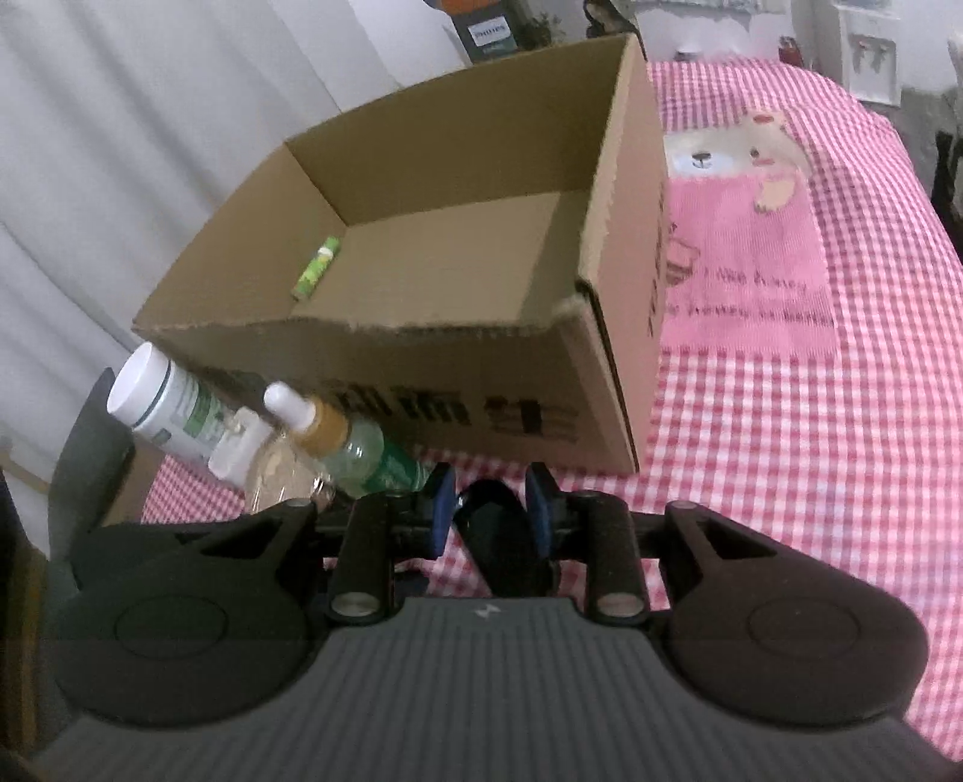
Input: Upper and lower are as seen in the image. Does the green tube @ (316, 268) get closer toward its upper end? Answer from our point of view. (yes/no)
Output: No
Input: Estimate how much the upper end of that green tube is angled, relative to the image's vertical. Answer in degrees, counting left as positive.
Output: -33
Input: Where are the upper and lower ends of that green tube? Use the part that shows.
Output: (337, 237) and (295, 300)
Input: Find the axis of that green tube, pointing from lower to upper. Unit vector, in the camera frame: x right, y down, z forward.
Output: [0.32, -0.86, 0.39]
